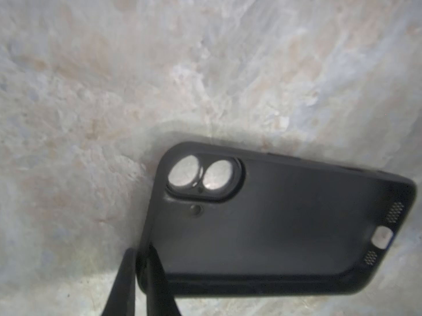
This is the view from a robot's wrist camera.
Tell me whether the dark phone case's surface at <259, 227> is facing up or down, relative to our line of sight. down
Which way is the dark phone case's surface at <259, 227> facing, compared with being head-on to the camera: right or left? right
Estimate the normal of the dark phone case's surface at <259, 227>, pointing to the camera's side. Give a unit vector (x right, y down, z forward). (0.48, 0.30, -0.82)
